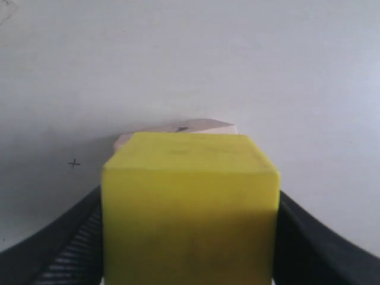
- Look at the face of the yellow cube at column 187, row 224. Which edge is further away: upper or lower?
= the lower edge
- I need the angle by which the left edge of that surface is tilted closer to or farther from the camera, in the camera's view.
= closer to the camera by 2 deg
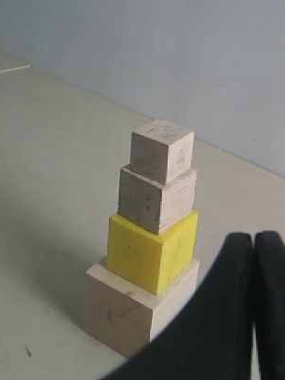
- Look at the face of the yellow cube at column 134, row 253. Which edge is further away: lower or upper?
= the lower edge
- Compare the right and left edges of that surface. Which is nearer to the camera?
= the right edge
